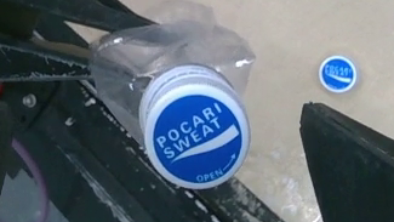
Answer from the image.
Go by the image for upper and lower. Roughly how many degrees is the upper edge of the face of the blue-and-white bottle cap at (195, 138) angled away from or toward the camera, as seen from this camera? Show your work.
Normal (right, down, forward): (-0.02, 0.22, -0.97)
Result: 16 deg toward the camera
